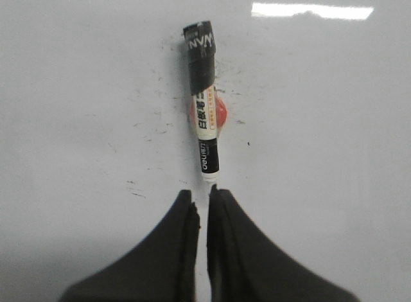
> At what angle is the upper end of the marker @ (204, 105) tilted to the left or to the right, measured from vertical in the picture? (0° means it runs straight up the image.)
4° to the left
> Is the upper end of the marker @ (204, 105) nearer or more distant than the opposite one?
Nearer
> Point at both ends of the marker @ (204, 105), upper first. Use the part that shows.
(198, 21) and (210, 184)
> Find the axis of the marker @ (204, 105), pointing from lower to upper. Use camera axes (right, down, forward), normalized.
x=-0.07, y=-0.92, z=-0.39
